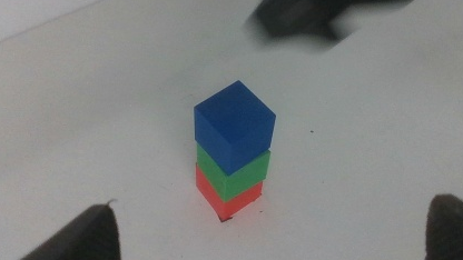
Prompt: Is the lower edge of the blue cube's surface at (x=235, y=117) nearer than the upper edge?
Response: yes

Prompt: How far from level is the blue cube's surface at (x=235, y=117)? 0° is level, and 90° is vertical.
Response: 6 degrees

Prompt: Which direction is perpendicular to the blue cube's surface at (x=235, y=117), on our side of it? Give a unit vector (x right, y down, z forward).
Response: [0.03, -0.47, -0.88]

